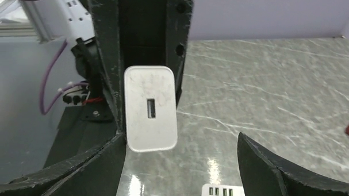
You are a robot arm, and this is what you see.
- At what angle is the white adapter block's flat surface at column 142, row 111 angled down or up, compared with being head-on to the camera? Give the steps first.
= Normal (right, down, forward): x=0.15, y=-0.13, z=-0.98
Result: 4 degrees up
